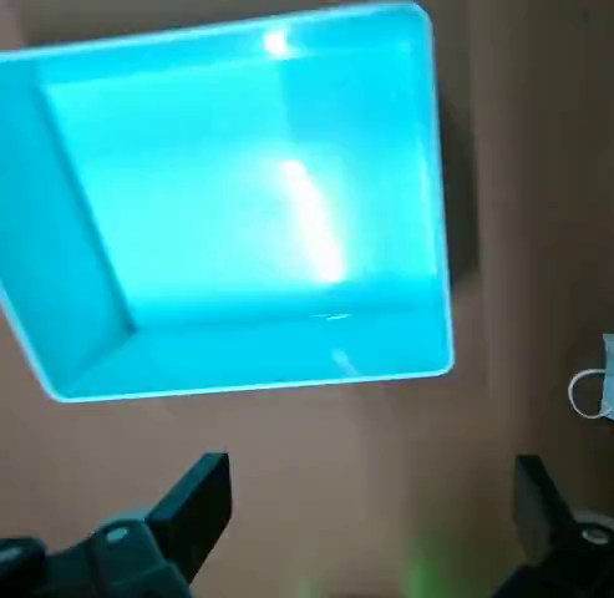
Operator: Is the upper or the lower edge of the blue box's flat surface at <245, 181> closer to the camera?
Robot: upper
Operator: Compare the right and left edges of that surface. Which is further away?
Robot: left
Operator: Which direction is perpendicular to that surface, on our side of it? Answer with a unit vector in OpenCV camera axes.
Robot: [-0.20, 0.41, -0.89]
